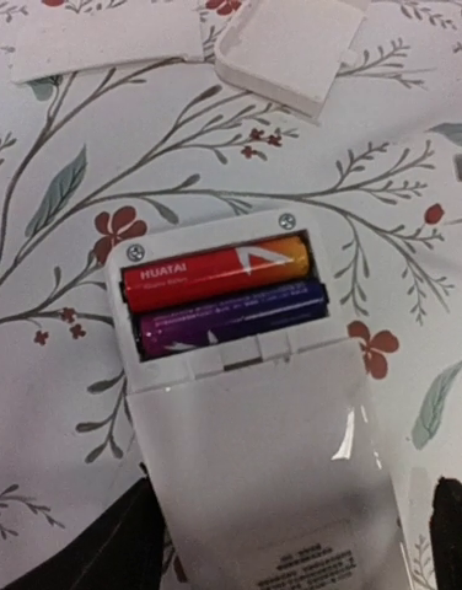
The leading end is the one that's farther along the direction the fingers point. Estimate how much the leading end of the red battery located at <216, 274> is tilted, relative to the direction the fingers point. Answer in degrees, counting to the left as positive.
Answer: -70
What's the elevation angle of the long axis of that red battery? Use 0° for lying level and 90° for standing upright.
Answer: 1 degree
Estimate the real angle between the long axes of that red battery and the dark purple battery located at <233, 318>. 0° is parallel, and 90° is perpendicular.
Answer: 0 degrees
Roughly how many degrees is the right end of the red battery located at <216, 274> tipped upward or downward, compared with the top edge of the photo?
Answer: upward by 13 degrees
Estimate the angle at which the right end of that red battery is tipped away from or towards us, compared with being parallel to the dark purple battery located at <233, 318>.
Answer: 0 degrees
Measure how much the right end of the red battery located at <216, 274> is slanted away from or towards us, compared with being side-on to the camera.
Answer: away from us by 5 degrees
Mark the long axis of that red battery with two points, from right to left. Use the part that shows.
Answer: <308, 253> and <124, 296>
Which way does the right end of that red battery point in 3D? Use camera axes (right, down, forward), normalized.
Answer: [0.97, -0.23, 0.11]
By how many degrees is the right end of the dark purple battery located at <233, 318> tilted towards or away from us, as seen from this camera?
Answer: away from us by 6 degrees
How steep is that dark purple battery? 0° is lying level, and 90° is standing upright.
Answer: 1 degree
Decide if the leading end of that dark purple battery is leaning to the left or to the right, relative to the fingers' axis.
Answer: to the right
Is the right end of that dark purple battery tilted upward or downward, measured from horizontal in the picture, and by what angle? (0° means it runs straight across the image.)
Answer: upward by 14 degrees
